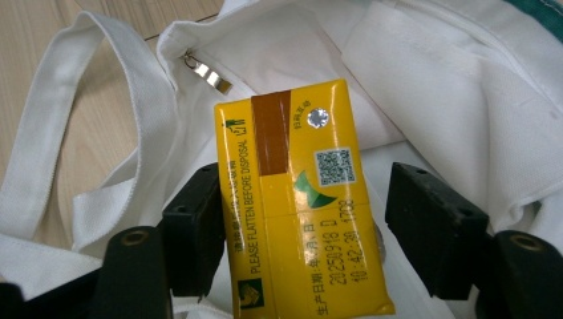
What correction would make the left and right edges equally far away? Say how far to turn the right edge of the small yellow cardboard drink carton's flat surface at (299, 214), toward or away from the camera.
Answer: Turn it away from the camera by 5 degrees
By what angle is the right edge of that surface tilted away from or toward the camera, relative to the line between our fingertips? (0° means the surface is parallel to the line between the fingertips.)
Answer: Toward by 9 degrees
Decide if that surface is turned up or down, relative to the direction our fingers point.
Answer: Up
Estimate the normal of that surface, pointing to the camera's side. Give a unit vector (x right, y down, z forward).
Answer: [-0.14, -0.13, -0.98]
